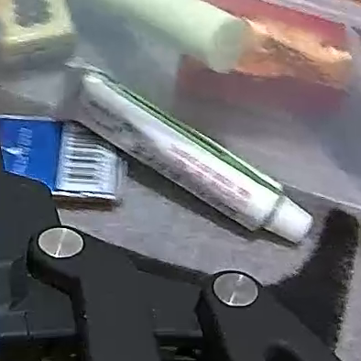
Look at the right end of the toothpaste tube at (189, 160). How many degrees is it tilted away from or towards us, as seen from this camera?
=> 0°
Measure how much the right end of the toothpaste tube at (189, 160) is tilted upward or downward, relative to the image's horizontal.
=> 32° downward
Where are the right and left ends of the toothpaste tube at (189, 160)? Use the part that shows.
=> (307, 233) and (70, 85)
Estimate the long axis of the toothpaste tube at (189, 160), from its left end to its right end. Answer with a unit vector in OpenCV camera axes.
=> [0.84, 0.54, 0.01]
